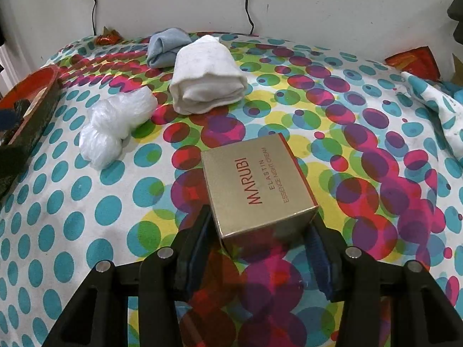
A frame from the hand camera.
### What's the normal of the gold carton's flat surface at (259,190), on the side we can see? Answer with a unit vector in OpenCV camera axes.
(-0.15, -0.52, -0.84)

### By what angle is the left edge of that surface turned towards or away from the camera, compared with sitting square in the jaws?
away by 3°

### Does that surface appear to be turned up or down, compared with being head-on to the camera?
up

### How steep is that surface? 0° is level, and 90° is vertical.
3°

